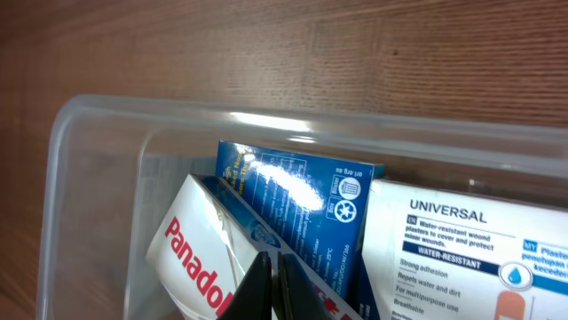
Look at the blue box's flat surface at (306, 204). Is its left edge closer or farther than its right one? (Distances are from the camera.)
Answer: farther
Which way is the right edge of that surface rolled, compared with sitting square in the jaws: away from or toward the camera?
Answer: toward
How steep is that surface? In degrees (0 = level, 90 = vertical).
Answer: 3 degrees
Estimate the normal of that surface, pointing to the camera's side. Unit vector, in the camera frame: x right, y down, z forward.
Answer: (-0.45, -0.06, -0.89)
